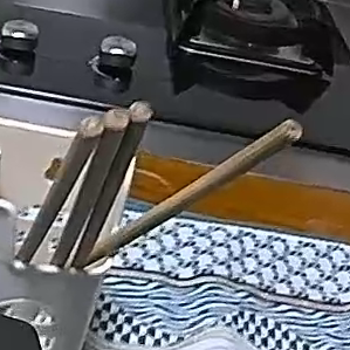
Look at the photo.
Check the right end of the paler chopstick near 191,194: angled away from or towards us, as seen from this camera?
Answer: towards
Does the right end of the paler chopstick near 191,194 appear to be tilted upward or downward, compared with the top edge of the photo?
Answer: up
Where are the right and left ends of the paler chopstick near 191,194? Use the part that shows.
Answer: 299,122 and 80,261
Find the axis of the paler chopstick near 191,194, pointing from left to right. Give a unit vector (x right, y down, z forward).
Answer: (0.62, -0.41, -0.67)
